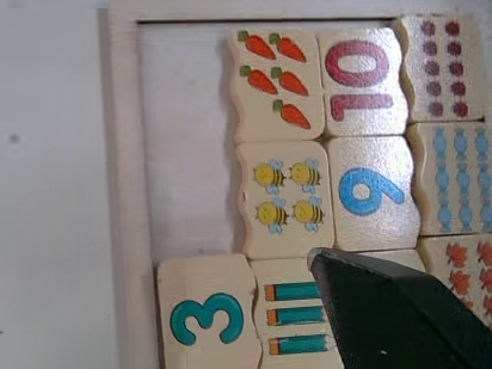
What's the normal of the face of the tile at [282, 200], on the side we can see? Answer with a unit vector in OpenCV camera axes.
(0.34, -0.16, -0.92)
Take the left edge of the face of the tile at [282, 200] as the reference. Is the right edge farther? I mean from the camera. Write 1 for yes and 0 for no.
1
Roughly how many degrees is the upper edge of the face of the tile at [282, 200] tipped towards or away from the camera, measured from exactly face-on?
Away by 8°.
